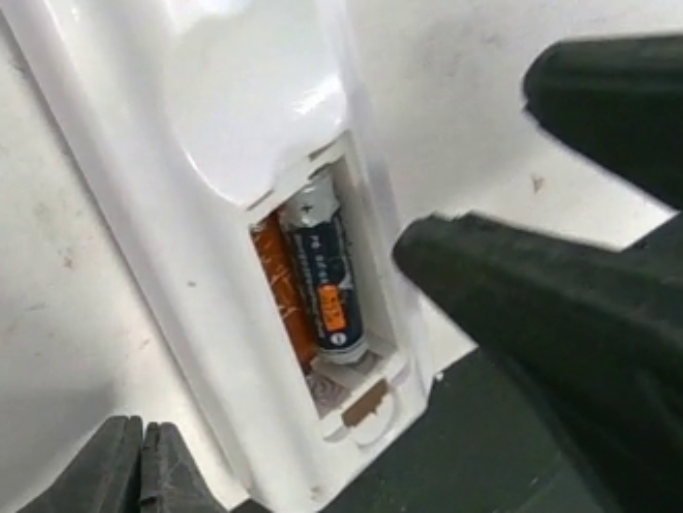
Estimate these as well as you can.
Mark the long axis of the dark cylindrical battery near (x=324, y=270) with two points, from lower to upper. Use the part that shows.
(x=348, y=364) and (x=300, y=176)
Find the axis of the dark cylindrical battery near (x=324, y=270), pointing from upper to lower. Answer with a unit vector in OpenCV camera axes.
(0.18, 0.76, 0.62)
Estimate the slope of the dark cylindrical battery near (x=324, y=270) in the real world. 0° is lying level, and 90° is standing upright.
2°
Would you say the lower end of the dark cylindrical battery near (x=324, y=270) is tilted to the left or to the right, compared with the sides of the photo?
Right
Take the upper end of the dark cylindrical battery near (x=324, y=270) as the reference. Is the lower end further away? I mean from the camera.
Yes
